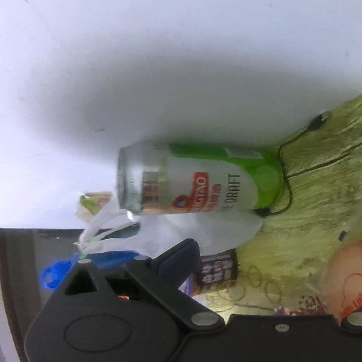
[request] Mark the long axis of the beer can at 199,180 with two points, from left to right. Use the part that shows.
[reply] 116,178 and 283,182
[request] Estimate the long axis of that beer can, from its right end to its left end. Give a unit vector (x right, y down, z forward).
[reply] x=-0.95, y=-0.02, z=-0.31
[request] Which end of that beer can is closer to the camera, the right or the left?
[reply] left
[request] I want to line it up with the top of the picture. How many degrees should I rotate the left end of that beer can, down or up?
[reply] turn it 1 degree down
